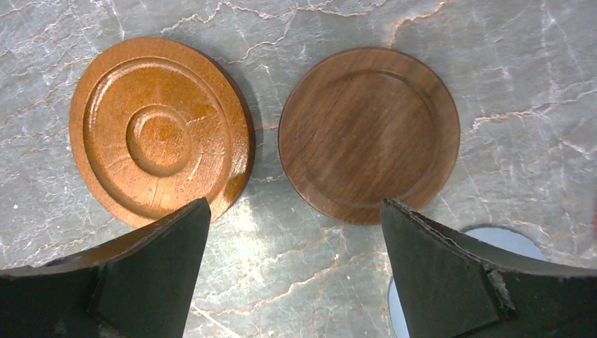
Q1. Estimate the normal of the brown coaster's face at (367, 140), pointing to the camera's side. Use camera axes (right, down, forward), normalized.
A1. (-0.16, 0.20, -0.97)

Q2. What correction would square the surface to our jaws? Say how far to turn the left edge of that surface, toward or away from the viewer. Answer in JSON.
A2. {"turn": "toward", "degrees": 10}

